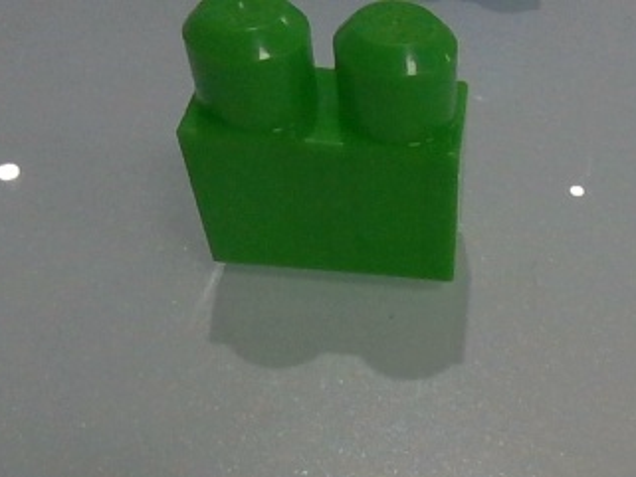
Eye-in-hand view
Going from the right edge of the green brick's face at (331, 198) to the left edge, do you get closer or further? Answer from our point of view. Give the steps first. Normal (right, down, forward): x=-0.19, y=0.66, z=-0.73
Result: further
